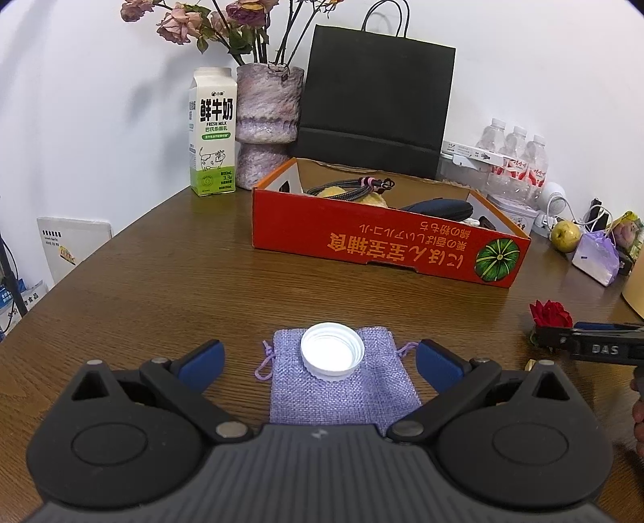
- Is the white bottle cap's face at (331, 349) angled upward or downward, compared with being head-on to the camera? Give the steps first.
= Normal (right, down, forward): [0.07, -0.81, -0.59]
Result: Upward
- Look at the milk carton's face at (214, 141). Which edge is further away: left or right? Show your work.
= Normal (right, down, forward): [0.56, 0.44, -0.70]
Result: The right edge
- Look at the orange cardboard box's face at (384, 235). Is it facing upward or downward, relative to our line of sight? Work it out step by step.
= Normal (right, down, forward): [-0.12, 0.51, -0.85]
Result: Downward
